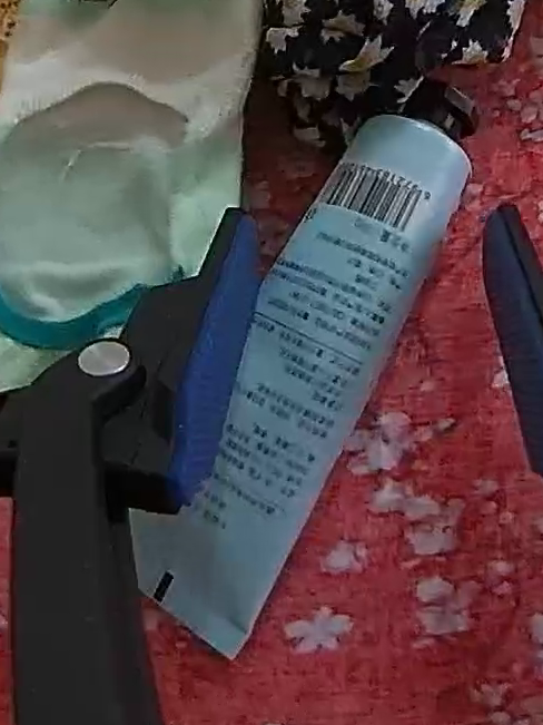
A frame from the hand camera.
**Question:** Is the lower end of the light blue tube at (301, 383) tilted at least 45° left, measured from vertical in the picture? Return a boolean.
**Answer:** false

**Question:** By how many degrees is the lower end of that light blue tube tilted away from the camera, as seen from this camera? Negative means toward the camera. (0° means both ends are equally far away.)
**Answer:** -2

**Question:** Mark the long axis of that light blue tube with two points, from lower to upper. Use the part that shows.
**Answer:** (180, 637) and (418, 120)

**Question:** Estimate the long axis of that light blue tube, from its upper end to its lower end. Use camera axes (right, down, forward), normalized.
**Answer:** x=-0.42, y=0.91, z=-0.03

